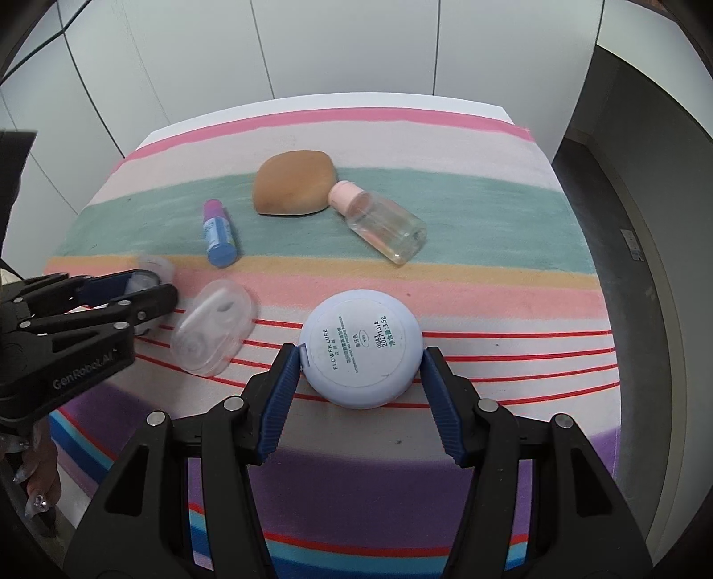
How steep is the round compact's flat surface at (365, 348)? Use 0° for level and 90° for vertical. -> 0°
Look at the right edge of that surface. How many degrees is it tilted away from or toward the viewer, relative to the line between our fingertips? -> Toward the viewer by 4°
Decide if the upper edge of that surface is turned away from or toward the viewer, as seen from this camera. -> Away from the viewer
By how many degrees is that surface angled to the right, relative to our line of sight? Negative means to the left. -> -3
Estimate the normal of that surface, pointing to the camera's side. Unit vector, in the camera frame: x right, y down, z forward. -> [-0.07, -0.46, -0.89]
